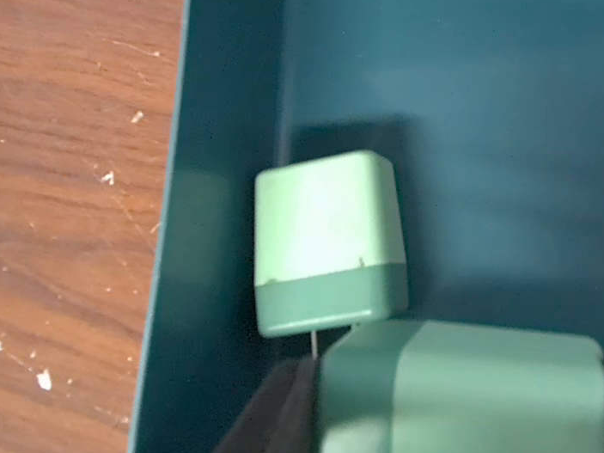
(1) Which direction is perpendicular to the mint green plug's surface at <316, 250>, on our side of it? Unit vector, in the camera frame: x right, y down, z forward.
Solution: (-0.36, -0.06, -0.93)
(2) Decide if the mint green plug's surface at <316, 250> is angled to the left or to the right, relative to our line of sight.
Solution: Left.
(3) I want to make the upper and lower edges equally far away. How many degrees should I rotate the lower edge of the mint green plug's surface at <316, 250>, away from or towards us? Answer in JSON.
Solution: {"turn": "away", "degrees": 2}
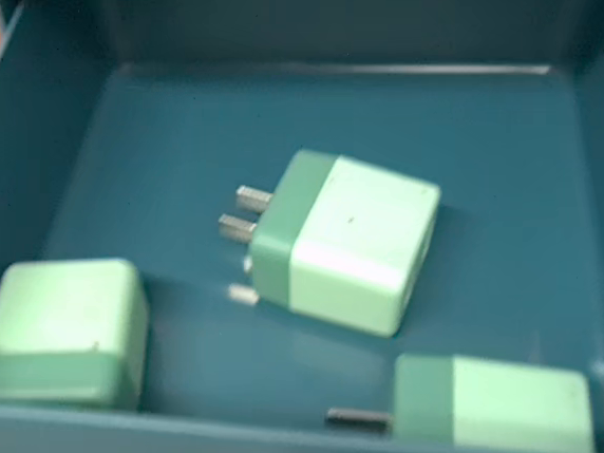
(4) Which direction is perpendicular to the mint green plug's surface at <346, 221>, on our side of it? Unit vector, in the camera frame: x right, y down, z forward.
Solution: (0.01, -0.65, -0.76)
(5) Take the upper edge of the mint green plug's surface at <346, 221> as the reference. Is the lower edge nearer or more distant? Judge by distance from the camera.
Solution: Nearer.
